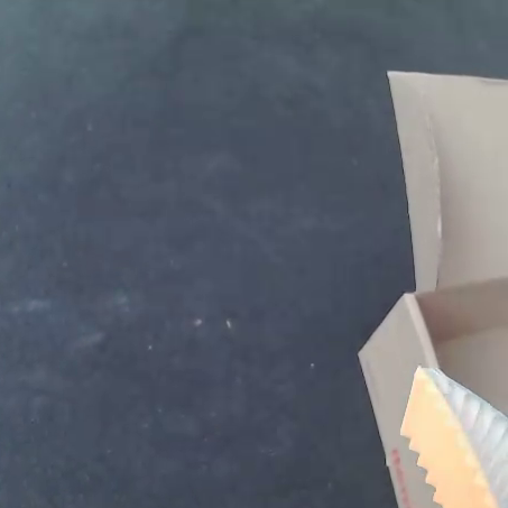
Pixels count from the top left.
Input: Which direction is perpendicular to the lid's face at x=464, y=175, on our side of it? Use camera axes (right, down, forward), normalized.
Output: x=0.22, y=-0.03, z=-0.97
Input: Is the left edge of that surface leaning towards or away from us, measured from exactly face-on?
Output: towards
